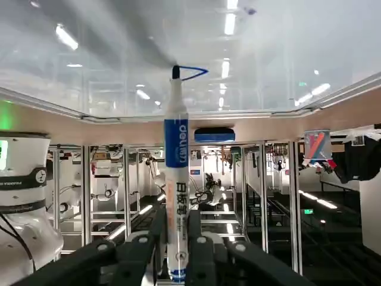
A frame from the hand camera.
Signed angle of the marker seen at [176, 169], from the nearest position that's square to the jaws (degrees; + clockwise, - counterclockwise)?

1

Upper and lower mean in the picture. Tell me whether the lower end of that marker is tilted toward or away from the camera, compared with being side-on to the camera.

away from the camera

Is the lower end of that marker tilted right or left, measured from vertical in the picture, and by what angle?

0 degrees

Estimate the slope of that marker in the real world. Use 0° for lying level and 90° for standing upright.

80 degrees

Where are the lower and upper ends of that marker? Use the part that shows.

[176, 282] and [177, 65]

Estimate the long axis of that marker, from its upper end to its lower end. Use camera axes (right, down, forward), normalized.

(-0.01, 0.99, 0.15)

